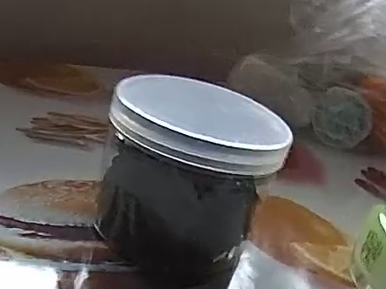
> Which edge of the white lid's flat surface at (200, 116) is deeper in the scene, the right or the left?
Right.
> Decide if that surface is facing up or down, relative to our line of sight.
Up.
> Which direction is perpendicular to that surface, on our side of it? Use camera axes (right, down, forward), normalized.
x=0.30, y=-0.85, z=-0.44
